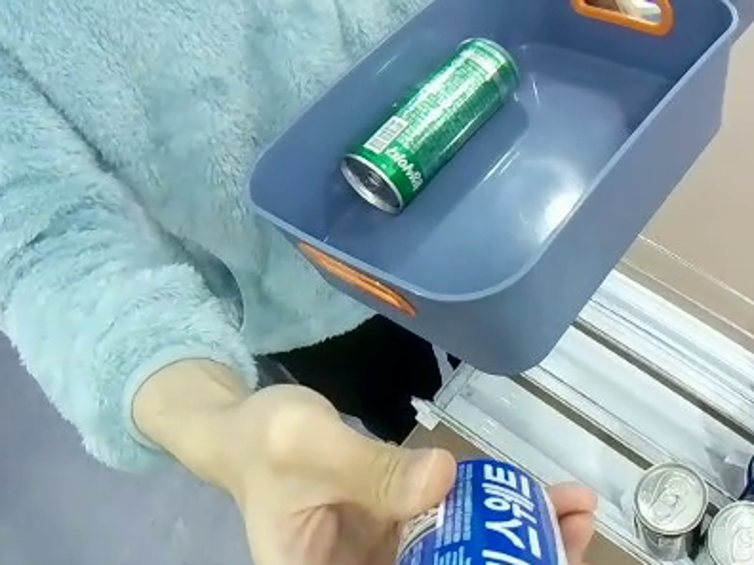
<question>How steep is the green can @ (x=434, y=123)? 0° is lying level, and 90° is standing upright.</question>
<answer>3°</answer>
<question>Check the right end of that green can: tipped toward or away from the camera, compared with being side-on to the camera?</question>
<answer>away</answer>
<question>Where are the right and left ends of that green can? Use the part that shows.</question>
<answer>(x=508, y=53) and (x=362, y=197)</answer>
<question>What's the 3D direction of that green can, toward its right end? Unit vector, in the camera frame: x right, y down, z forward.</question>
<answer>x=0.62, y=-0.74, z=0.27</answer>
